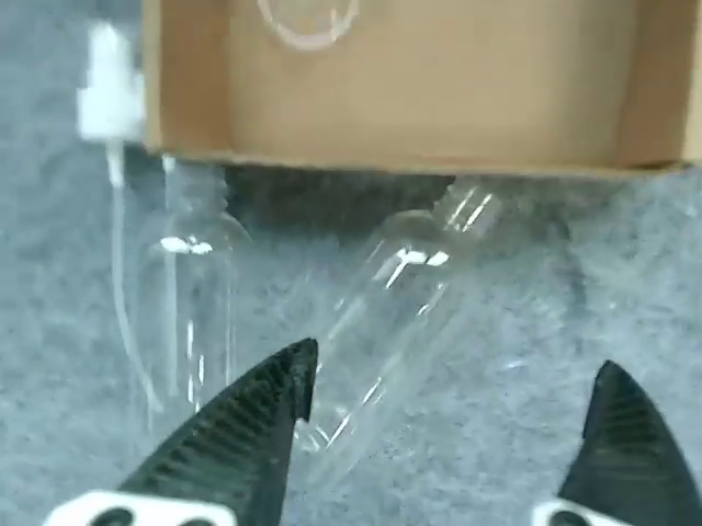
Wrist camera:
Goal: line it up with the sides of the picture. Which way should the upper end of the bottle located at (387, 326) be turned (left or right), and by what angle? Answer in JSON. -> {"turn": "left", "degrees": 26}
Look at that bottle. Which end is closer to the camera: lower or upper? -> upper
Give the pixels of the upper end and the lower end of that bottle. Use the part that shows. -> (460, 176) and (310, 488)
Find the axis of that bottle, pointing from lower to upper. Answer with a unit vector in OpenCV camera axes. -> (0.41, -0.89, -0.19)
